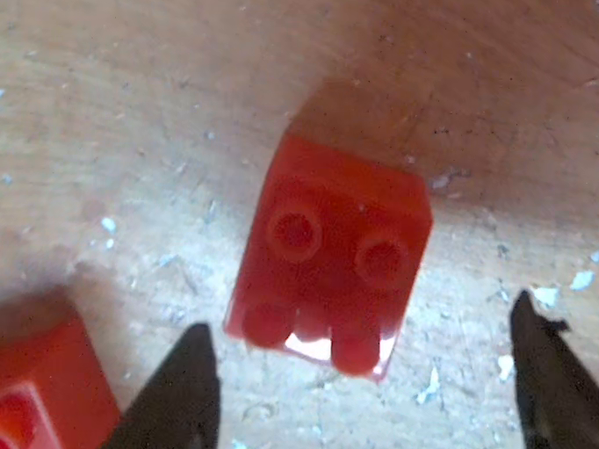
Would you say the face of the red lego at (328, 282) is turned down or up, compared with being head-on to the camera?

Down

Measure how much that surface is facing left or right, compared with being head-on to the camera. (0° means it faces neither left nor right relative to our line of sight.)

2° left

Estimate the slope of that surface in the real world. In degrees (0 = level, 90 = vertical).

5°

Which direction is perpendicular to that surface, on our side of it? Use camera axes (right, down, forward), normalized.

[-0.08, 0.33, -0.94]

